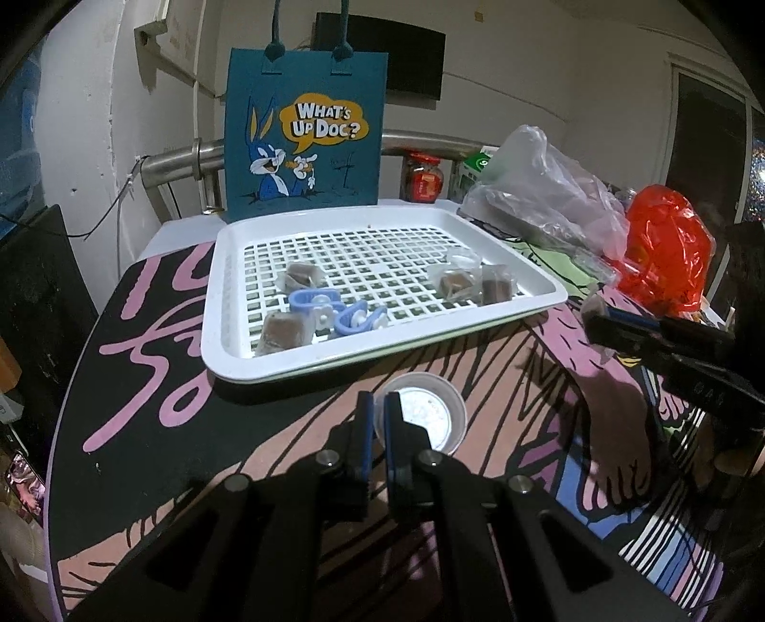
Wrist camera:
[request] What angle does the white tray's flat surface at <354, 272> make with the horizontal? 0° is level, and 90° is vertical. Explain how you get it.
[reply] Normal (right, down, forward): x=0.09, y=-0.80, z=-0.59
Up: x=0.09, y=-0.80, z=-0.59
Result: 0 degrees.
